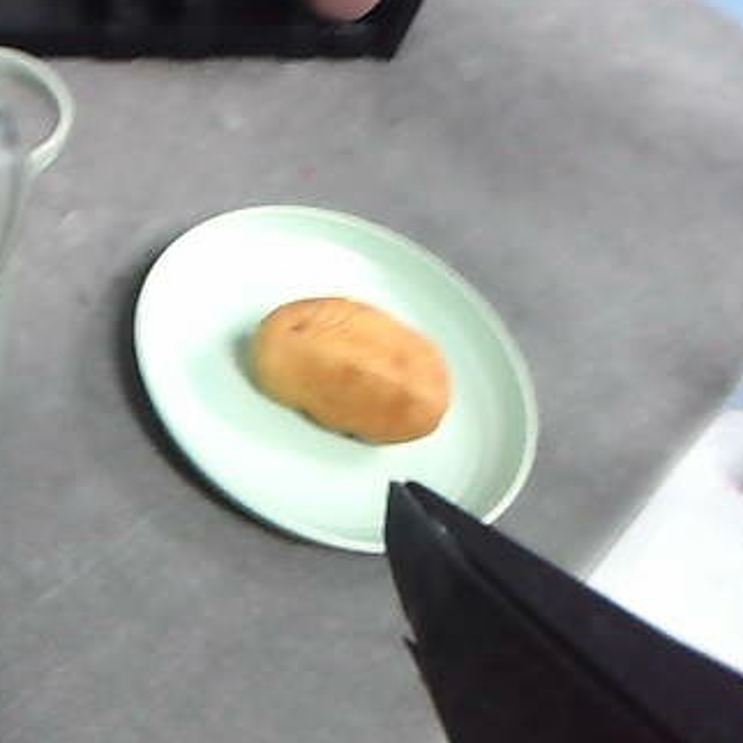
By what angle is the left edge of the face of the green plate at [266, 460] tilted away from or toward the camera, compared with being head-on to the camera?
Toward by 22 degrees
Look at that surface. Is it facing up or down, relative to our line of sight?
Up
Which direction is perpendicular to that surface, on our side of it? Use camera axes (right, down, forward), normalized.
[0.38, -0.57, -0.73]
